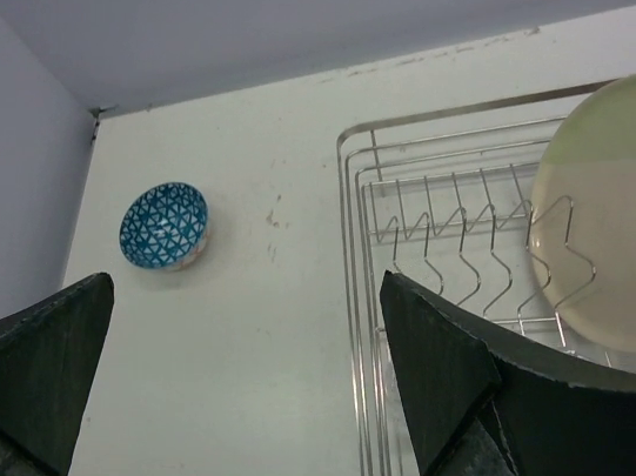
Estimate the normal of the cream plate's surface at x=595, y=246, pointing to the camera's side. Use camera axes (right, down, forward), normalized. [-0.98, -0.08, -0.20]
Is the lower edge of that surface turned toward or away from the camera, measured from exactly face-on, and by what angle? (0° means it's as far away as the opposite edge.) toward by 6°
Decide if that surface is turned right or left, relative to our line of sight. left
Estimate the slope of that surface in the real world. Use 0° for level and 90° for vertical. 66°
